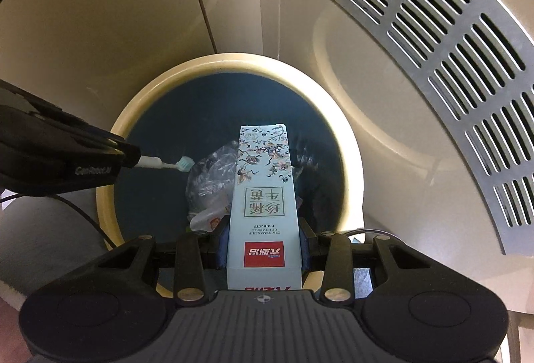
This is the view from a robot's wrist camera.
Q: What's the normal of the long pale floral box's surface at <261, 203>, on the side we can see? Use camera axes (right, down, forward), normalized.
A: (-0.05, -0.69, -0.72)
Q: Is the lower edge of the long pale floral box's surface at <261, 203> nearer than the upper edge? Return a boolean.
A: True
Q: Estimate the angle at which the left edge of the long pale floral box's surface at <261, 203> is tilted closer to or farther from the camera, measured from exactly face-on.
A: 5 degrees farther
